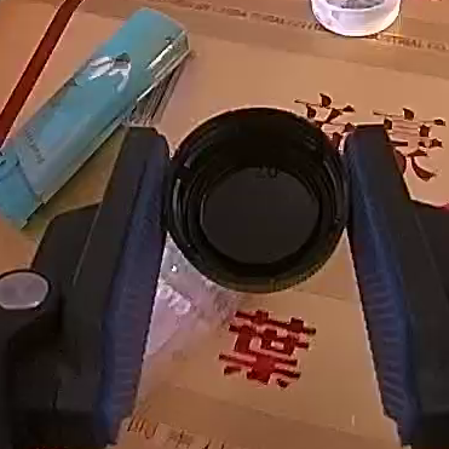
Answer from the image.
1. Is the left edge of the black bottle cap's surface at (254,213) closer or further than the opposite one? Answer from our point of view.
further
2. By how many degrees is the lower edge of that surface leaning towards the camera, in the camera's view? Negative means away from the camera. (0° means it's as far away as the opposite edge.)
-2
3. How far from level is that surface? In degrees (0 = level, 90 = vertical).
30°
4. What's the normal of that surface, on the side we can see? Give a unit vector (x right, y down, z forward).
[-0.22, 0.05, -0.98]
